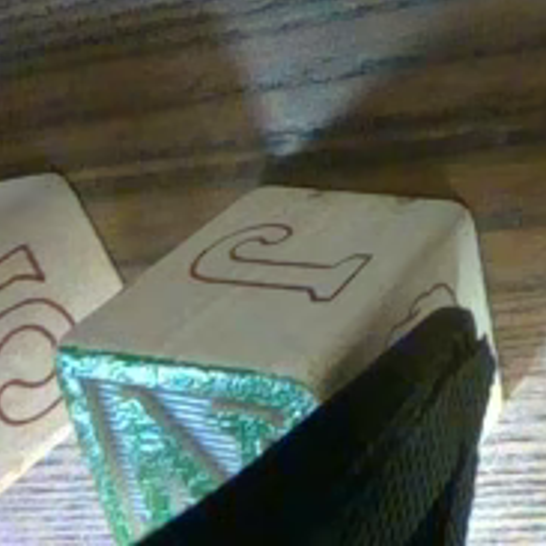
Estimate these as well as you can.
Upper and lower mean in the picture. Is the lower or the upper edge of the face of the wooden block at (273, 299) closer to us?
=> The lower edge.
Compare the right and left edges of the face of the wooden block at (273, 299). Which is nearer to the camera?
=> The right edge.
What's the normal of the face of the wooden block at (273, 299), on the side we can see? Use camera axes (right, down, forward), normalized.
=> [-0.25, -0.83, -0.50]
